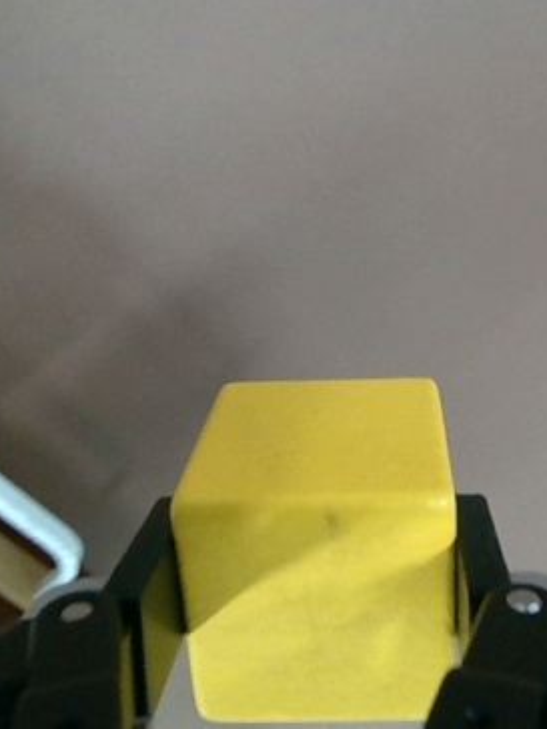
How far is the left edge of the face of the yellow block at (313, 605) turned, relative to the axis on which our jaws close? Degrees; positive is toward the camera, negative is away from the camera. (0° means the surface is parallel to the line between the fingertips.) -3
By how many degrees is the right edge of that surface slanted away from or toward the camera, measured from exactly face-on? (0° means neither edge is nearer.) toward by 7°
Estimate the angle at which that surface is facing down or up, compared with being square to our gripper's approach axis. down by 6°
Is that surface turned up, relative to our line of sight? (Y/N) N
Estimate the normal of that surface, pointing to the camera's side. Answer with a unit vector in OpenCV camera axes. x=-0.15, y=0.36, z=-0.92
